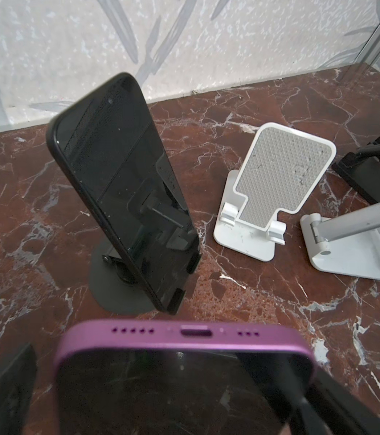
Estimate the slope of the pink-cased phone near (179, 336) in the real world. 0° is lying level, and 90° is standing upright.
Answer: 0°
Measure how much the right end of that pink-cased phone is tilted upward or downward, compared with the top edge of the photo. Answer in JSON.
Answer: {"direction": "down", "degrees": 2}
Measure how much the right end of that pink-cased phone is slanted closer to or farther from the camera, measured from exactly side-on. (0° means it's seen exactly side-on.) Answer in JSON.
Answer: {"direction": "farther", "degrees": 13}
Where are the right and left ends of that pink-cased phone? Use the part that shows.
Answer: (310, 340) and (58, 332)
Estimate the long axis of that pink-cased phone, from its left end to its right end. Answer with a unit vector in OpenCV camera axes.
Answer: (0.97, 0.07, 0.22)
